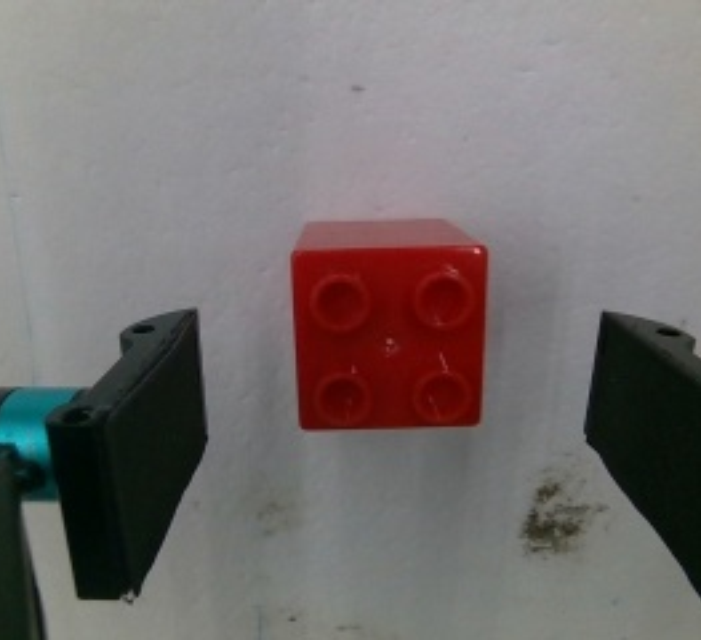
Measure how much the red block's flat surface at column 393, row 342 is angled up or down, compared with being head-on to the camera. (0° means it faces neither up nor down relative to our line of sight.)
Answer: down by 18°
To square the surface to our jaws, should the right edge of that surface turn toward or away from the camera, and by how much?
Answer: turn it toward the camera by 1°
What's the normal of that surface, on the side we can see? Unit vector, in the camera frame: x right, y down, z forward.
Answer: [0.03, 0.27, -0.96]
